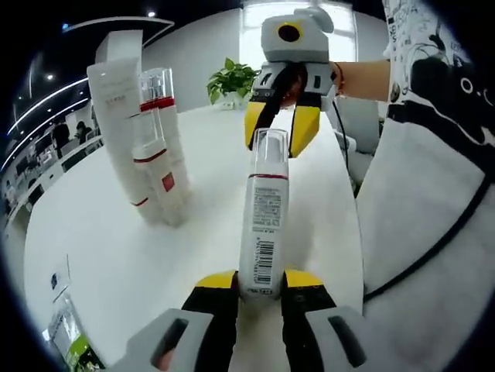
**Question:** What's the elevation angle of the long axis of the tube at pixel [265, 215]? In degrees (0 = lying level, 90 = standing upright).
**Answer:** 39 deg

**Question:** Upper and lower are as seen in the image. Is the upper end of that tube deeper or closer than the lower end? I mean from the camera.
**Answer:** Deeper

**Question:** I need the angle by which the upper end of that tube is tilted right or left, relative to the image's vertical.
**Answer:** 5 deg right

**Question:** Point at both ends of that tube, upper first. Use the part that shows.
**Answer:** [272, 129] and [256, 300]

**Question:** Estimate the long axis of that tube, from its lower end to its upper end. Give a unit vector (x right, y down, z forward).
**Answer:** (0.11, -0.95, 0.29)

